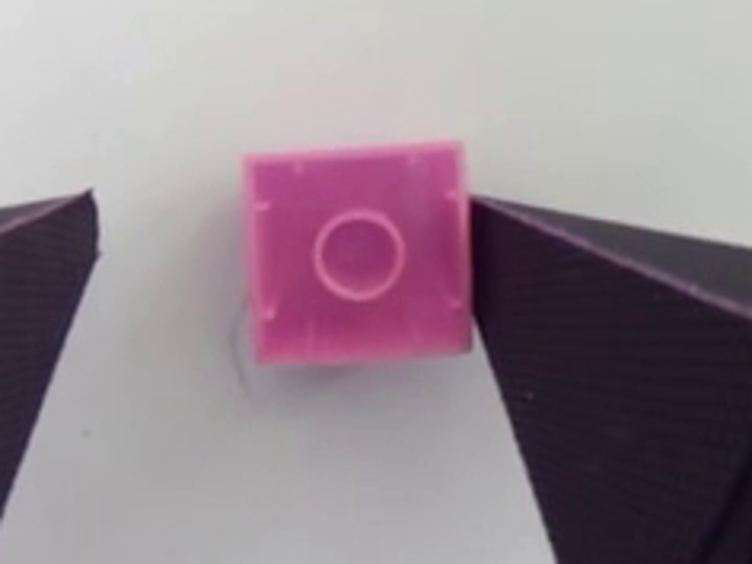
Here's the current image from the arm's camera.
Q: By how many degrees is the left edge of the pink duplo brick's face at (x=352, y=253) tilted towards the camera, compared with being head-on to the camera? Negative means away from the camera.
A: 4
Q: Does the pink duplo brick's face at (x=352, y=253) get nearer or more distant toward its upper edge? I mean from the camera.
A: Nearer.
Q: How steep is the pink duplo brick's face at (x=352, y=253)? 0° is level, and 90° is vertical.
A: 5°.
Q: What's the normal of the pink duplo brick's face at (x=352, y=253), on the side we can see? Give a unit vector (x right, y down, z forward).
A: [0.10, 0.26, -0.96]
